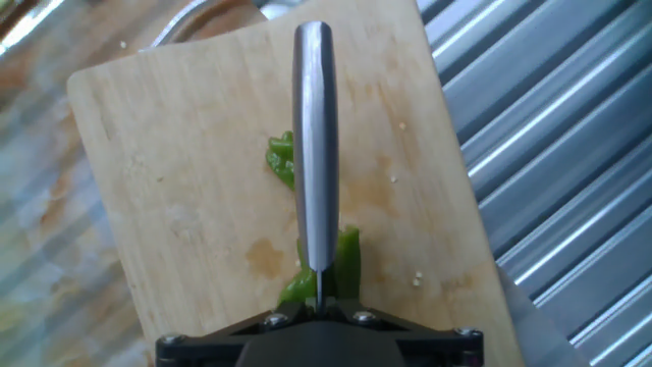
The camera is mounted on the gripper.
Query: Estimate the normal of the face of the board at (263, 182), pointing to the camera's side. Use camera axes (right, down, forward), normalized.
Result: (-0.01, 0.04, -1.00)
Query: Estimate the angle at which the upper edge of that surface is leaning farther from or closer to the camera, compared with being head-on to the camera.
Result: 2° closer to the camera
